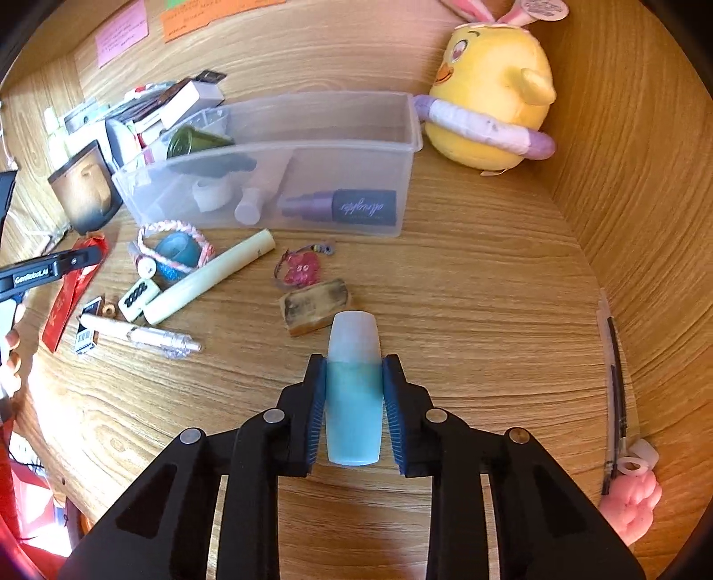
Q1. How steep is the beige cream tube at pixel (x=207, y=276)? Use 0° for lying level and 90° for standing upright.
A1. 0 deg

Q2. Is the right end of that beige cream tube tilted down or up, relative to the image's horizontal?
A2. Up

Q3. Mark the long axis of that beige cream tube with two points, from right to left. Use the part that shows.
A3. (x=272, y=236) and (x=147, y=321)

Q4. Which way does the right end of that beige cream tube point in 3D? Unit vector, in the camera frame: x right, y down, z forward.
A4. x=0.74, y=-0.54, z=0.40

